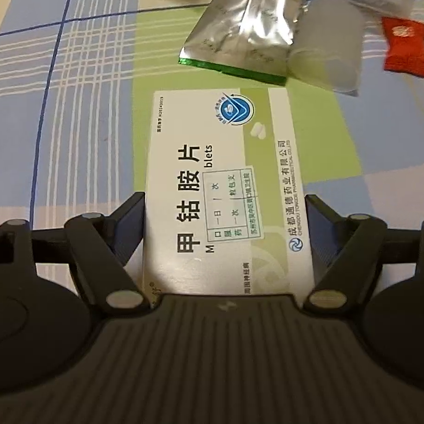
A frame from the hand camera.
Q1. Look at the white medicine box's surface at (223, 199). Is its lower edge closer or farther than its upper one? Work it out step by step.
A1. Normal (right, down, forward): x=-0.01, y=-0.30, z=-0.95
Result: closer

